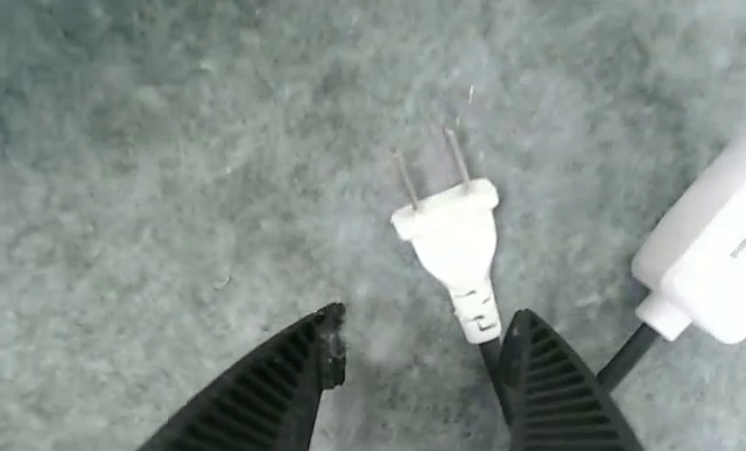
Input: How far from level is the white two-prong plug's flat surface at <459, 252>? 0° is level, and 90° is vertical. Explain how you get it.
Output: Normal (right, down, forward): (0.09, 0.22, -0.97)
Up: (0.09, 0.19, -0.98)
Result: 2°
